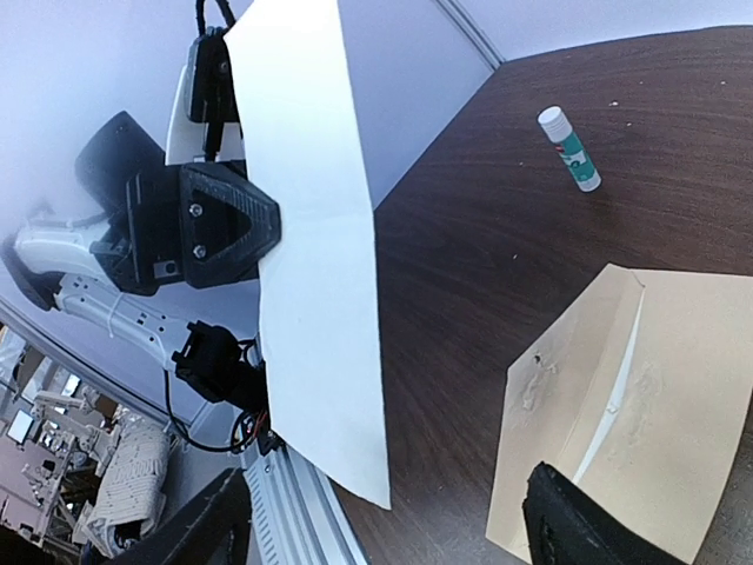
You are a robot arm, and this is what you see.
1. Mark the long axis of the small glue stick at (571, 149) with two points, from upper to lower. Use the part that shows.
(546, 109) and (594, 189)
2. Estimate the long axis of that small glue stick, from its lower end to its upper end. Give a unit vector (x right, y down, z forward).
[-0.68, -0.57, -0.46]
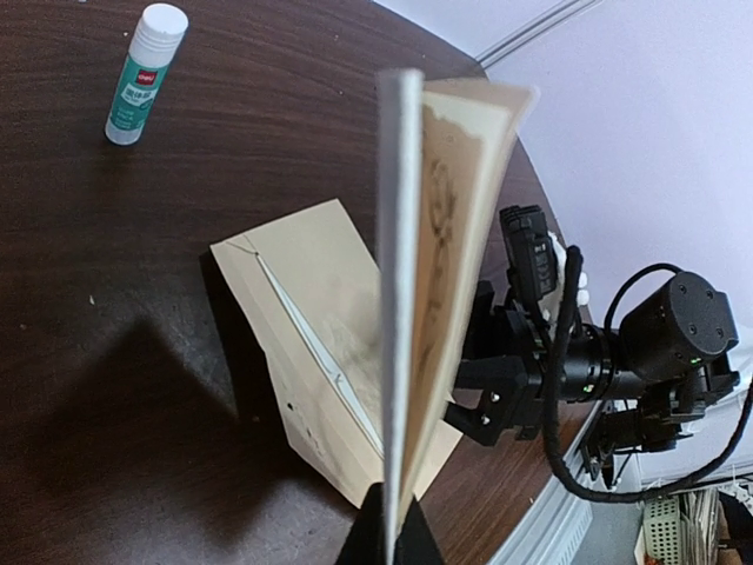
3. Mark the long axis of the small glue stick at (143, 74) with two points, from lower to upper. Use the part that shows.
(121, 144) and (171, 5)
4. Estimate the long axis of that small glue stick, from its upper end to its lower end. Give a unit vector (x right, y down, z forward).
[-0.64, 0.35, 0.68]
